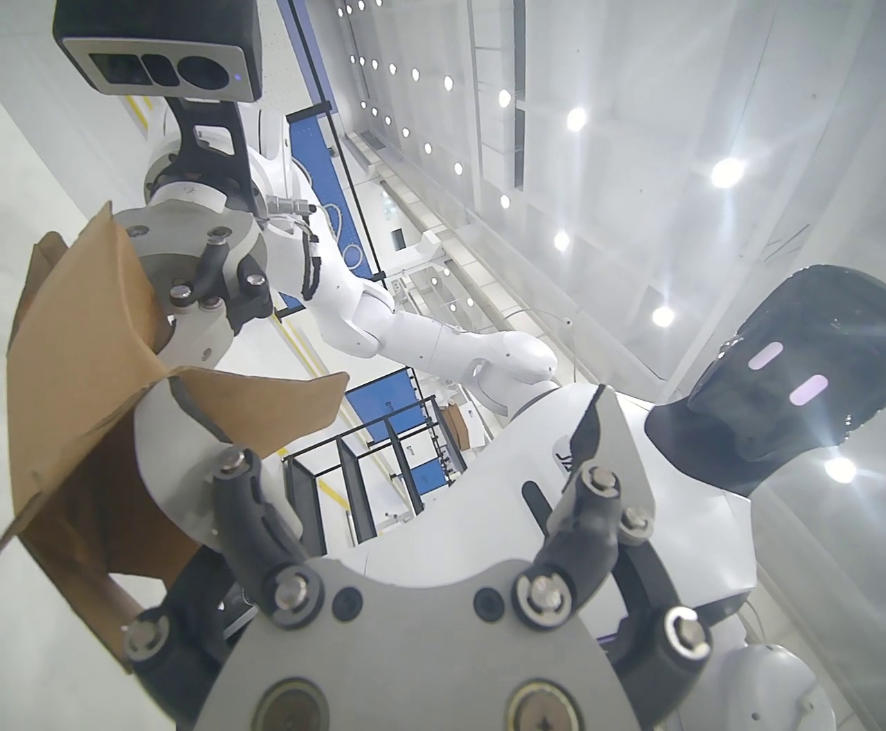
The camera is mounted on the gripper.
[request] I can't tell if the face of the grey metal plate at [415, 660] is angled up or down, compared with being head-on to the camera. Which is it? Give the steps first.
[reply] Normal (right, down, forward): x=0.00, y=-0.85, z=-0.52
Result: Up
